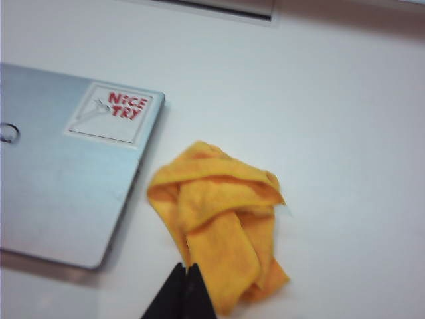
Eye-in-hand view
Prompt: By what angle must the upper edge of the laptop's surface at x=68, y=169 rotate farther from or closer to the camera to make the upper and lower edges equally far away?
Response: turn it closer to the camera by 33°

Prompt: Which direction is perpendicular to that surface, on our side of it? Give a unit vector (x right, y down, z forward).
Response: (0.05, -0.54, -0.84)

